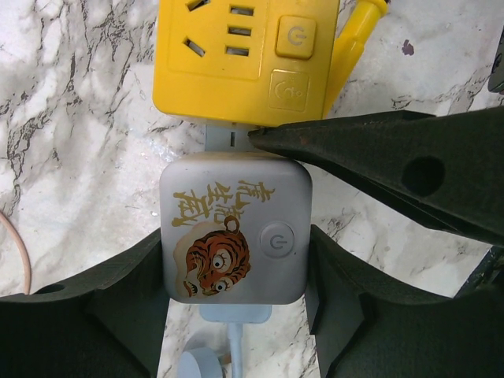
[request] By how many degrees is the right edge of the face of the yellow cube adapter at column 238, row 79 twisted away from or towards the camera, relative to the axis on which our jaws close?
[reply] 1 degree away from the camera
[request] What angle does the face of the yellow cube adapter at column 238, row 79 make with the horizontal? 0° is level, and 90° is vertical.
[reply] 5 degrees
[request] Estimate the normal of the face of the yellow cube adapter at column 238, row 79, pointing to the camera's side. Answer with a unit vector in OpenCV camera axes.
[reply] [0.01, 0.18, -0.98]
